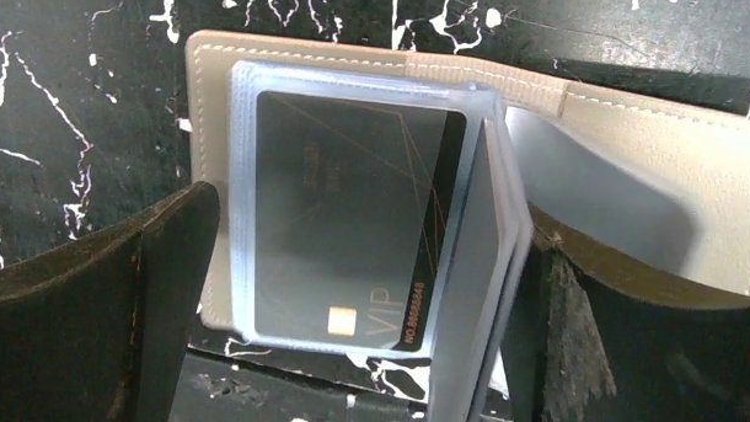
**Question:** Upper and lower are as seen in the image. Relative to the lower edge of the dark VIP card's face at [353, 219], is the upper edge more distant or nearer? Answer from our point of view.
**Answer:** nearer

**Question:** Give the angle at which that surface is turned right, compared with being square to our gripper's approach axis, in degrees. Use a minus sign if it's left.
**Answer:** -7

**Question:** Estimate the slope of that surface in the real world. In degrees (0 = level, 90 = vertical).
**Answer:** 4 degrees

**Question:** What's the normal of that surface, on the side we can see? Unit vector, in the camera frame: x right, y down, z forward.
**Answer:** (-0.10, 0.53, -0.84)

